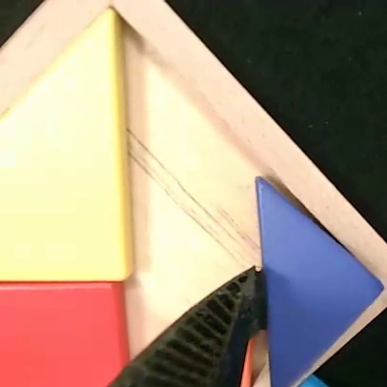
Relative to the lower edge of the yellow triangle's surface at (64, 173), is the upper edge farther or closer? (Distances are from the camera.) Closer.
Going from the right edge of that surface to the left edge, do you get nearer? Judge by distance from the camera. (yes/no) No.
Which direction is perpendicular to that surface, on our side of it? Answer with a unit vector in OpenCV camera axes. [-0.10, 0.19, -0.98]
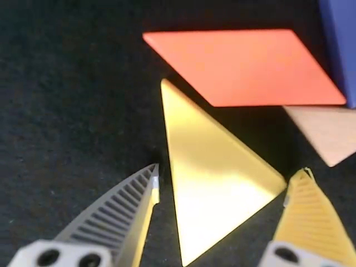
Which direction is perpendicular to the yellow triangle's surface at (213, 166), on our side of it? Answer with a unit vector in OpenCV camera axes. [0.00, 0.37, -0.93]
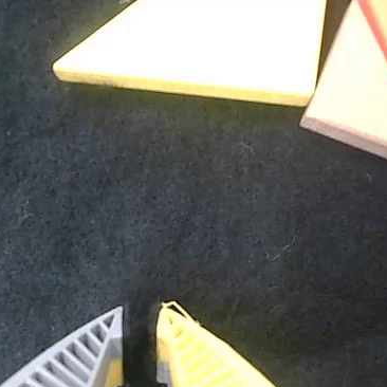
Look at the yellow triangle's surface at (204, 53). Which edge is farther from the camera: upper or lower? The upper edge.
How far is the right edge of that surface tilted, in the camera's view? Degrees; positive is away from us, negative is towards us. 3
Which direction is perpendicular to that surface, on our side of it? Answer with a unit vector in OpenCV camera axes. [0.03, -0.16, -0.99]
